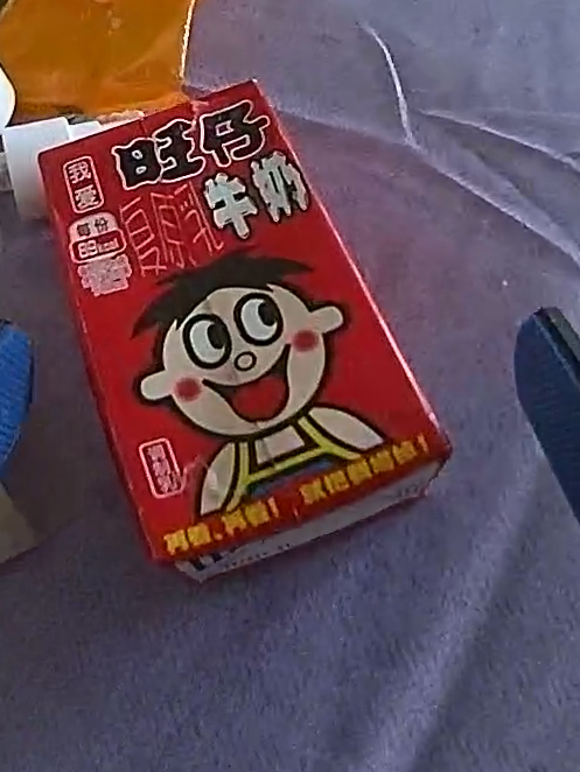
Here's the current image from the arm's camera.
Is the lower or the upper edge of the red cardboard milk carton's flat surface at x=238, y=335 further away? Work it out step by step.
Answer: Normal (right, down, forward): x=-0.07, y=-0.34, z=-0.94
Result: The upper edge
